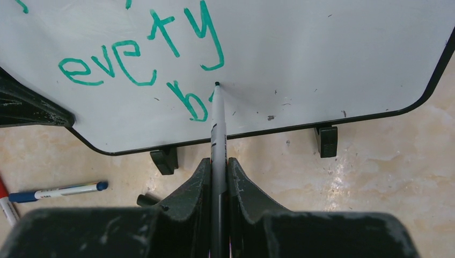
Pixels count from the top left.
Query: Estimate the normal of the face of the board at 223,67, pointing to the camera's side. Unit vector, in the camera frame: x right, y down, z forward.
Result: [-0.03, 0.75, -0.66]
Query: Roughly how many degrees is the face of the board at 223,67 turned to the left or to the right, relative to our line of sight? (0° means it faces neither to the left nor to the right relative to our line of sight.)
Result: Left by 3°
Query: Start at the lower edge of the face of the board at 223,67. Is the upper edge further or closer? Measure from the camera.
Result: Closer
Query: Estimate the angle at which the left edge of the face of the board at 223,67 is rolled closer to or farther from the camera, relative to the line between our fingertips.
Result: Farther by 2°
